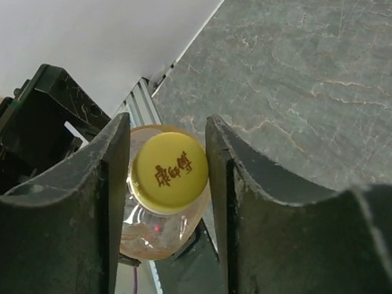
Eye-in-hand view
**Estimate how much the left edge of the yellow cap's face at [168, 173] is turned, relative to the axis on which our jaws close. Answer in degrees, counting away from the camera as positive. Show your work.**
Normal (right, down, forward): [0.13, -0.20, -0.97]
Line between the fingertips: [1.00, -0.02, 0.07]
Result: -4

